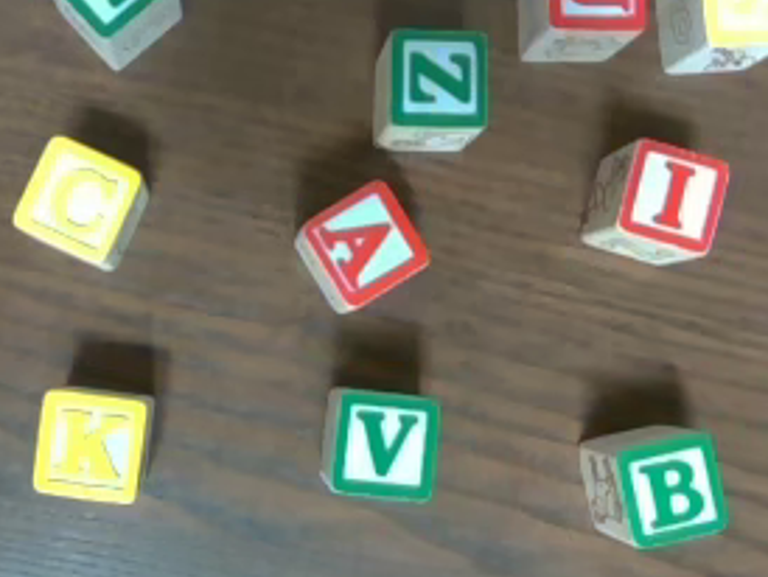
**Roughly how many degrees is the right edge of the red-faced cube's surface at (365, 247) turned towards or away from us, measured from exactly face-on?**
Away by 8°

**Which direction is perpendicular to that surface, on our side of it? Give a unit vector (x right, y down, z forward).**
[0.16, -0.06, -0.99]

